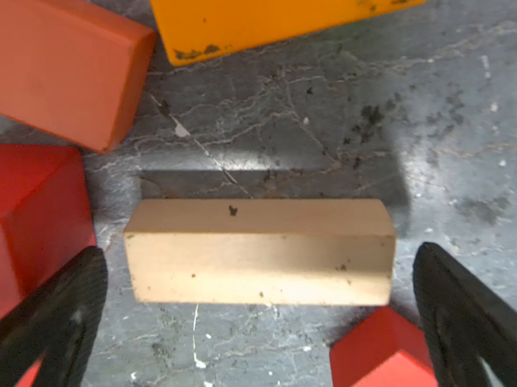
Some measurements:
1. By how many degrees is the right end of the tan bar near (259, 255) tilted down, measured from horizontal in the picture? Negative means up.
0
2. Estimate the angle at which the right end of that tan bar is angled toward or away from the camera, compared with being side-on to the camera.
Toward the camera by 3 degrees
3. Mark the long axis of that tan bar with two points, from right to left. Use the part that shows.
(399, 256) and (120, 255)
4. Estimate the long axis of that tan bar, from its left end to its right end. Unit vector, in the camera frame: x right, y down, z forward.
(1.00, 0.00, -0.05)
